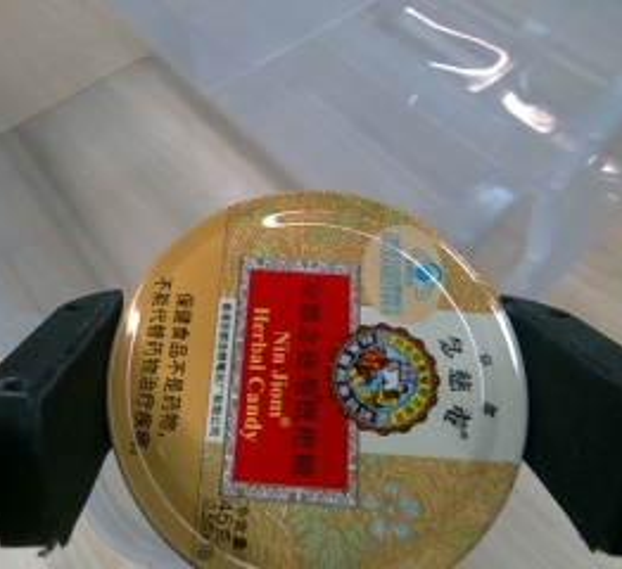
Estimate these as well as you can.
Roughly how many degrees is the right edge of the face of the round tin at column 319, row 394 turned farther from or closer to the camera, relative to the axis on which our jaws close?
1° closer.
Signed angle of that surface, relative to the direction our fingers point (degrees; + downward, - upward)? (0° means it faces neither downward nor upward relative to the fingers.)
-36
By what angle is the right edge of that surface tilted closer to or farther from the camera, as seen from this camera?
6° farther.
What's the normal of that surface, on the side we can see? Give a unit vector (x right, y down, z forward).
x=0.09, y=-0.31, z=-0.95
